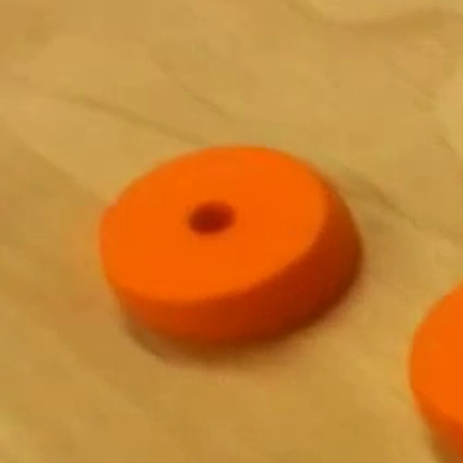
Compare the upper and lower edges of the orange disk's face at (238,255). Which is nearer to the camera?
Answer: Lower
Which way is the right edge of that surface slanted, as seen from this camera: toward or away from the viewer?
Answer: Toward
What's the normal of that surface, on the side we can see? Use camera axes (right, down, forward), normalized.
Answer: [-0.40, -0.69, -0.60]
